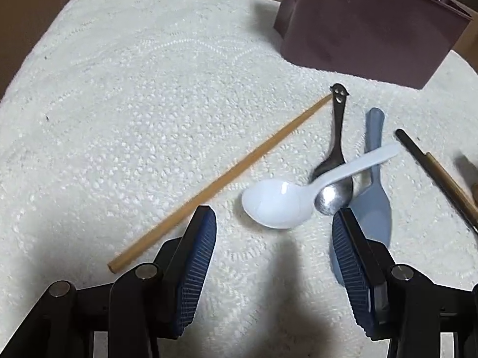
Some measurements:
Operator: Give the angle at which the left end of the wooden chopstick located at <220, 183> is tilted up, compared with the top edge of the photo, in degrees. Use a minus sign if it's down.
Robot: -38
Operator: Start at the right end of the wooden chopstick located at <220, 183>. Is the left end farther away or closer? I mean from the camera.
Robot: closer
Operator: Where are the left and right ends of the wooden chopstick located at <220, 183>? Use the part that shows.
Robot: <109, 269> and <331, 95>
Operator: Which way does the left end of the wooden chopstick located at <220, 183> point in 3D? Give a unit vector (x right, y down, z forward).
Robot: x=-0.66, y=0.54, z=-0.51
